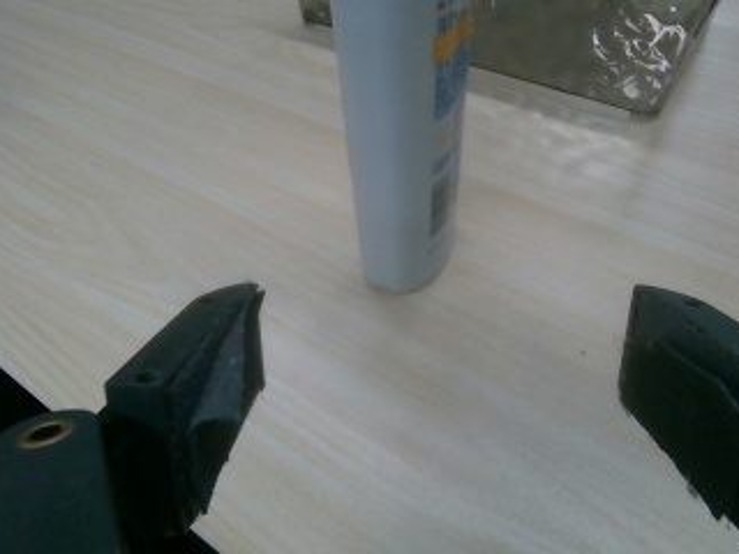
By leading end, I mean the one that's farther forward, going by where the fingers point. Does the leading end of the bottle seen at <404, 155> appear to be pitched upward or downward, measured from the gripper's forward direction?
down
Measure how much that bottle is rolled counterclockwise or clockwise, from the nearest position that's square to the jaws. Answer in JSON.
{"direction": "CCW", "degrees": 2}
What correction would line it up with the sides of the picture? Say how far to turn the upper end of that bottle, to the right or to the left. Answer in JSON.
{"turn": "none", "degrees": 0}
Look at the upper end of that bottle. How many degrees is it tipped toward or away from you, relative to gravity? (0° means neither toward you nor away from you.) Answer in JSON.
{"direction": "away", "degrees": 1}
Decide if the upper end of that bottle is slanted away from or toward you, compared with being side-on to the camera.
toward
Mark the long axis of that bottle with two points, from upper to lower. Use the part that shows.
<403, 0> and <405, 292>
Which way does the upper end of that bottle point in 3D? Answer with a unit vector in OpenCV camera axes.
x=-0.06, y=-0.65, z=-0.76
